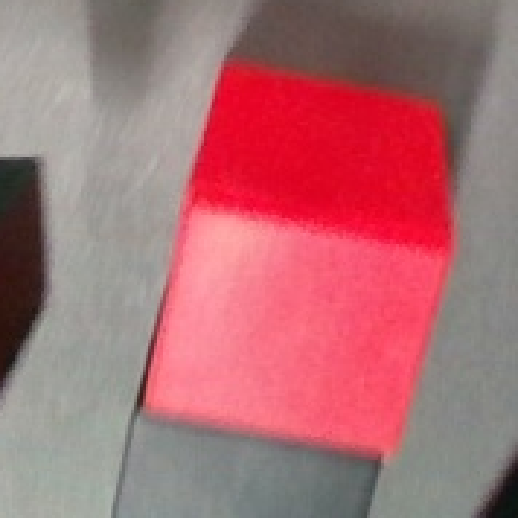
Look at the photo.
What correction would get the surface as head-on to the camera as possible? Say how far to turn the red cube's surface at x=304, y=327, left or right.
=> turn it 3 degrees right
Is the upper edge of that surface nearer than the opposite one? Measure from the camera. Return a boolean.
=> true
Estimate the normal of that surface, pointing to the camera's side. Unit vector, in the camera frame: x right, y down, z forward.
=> [-0.08, 0.52, -0.85]
